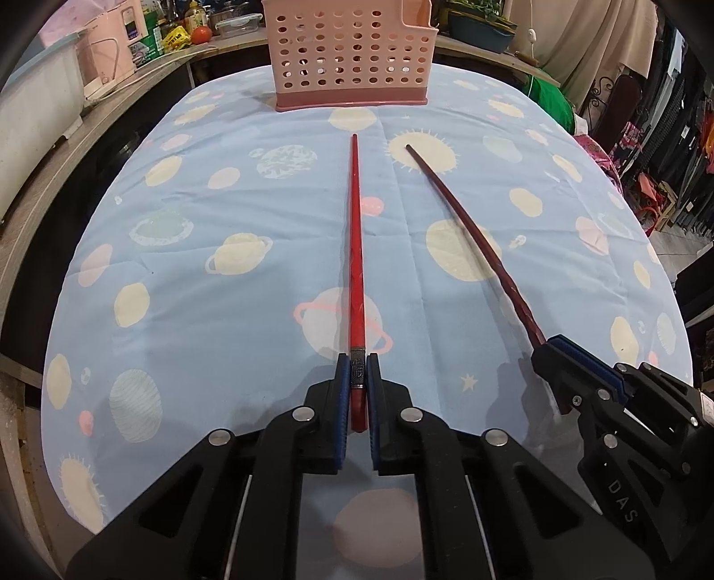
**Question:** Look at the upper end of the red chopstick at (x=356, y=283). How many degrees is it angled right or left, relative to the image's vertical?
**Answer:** 1° left.

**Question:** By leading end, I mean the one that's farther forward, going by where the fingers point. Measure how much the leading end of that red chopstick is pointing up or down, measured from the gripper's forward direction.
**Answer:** 45° up.

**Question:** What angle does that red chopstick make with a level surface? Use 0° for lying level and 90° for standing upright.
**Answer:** 2°.

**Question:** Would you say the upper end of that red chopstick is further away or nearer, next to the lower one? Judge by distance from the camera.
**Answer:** Further away.

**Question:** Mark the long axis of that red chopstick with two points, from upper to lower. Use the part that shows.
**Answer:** (x=354, y=134) and (x=358, y=432)

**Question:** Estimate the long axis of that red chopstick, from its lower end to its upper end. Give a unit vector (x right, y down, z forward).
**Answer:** [-0.01, -0.87, 0.50]

